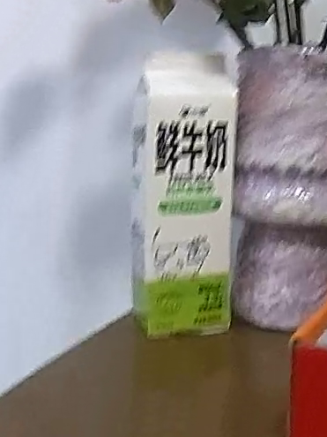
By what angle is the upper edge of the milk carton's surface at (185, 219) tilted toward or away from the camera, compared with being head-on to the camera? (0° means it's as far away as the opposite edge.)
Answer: 8° toward
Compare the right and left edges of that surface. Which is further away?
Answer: right
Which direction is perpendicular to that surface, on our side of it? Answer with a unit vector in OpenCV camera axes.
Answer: x=0.21, y=0.12, z=-0.97
